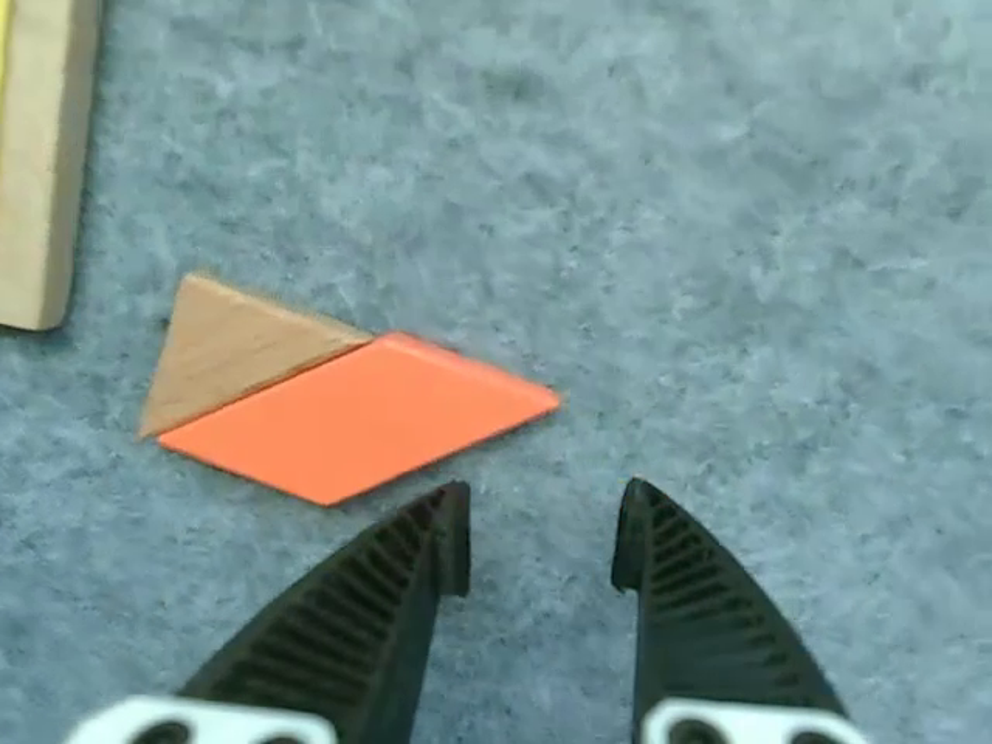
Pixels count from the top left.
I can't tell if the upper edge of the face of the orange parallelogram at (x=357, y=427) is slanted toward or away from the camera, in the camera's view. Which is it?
Toward
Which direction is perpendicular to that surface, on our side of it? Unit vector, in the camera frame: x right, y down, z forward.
x=0.00, y=0.21, z=-0.98
